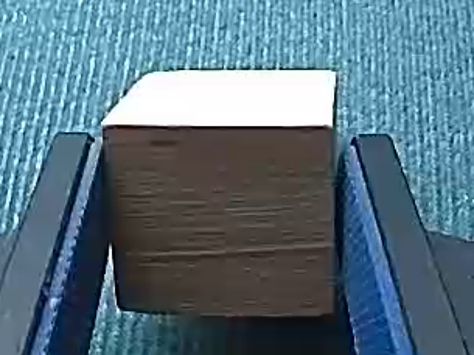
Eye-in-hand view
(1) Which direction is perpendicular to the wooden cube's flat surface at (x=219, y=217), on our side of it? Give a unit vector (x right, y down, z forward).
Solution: [-0.12, 0.41, -0.90]
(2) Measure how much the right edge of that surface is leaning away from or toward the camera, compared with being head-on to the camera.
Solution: toward by 9 deg
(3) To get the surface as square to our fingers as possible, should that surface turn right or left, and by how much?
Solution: turn it right by 7 deg
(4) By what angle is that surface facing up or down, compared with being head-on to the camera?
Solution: down by 27 deg
